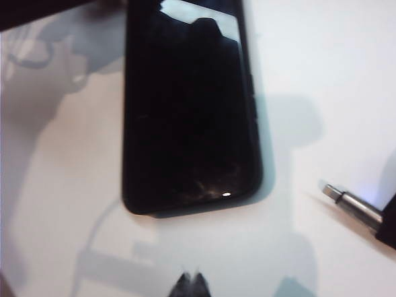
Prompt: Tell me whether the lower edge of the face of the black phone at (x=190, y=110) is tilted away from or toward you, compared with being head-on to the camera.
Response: Toward me

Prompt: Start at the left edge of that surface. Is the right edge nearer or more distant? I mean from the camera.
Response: Nearer

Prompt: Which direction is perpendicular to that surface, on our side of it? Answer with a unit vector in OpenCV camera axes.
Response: [-0.45, -0.28, -0.85]

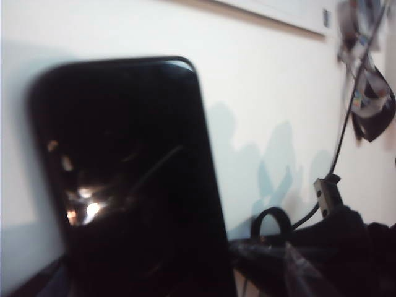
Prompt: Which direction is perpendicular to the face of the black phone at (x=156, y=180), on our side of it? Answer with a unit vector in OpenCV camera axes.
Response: [0.75, 0.00, -0.66]

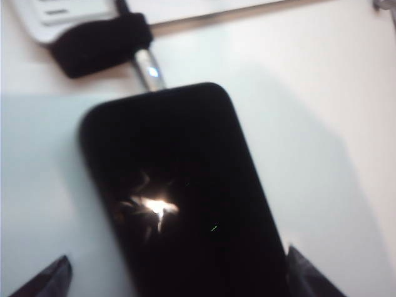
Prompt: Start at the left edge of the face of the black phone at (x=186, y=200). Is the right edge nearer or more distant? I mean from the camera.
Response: More distant

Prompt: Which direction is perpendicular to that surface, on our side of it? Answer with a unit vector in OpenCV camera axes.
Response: [0.55, -0.15, -0.82]

